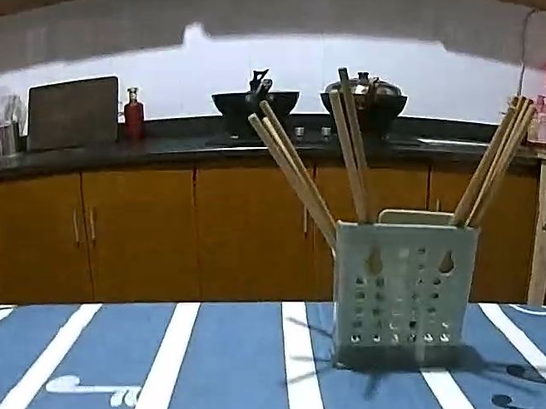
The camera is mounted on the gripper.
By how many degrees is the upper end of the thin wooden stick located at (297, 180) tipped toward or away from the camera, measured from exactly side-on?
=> 5 degrees away
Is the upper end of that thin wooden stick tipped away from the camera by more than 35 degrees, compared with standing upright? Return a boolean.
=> false
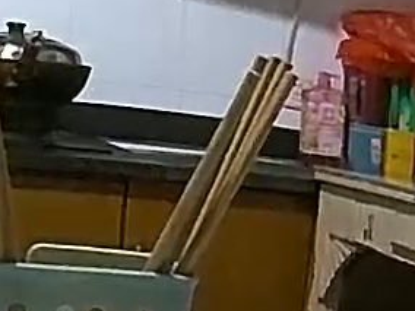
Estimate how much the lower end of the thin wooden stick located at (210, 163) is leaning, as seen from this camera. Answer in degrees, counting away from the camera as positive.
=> -4
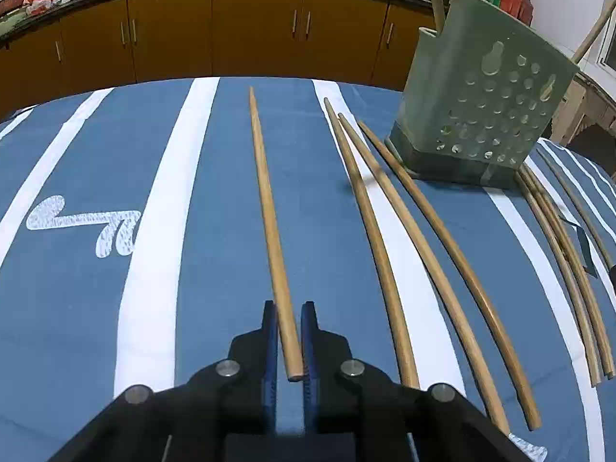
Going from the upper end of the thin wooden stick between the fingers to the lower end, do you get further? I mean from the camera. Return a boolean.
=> false
